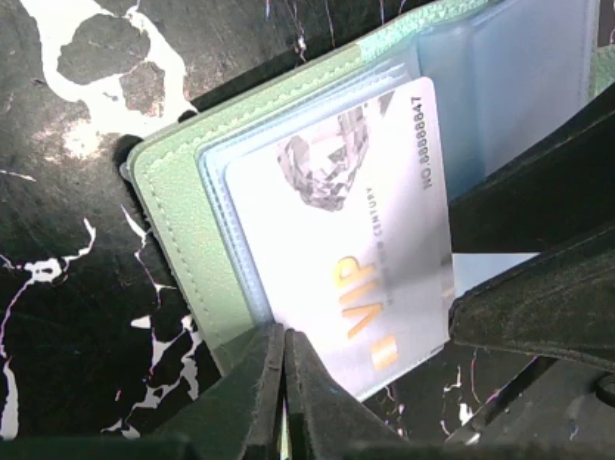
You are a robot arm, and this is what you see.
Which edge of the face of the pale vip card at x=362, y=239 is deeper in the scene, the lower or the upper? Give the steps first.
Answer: Normal (right, down, forward): x=0.47, y=0.38, z=-0.80
Result: Lower
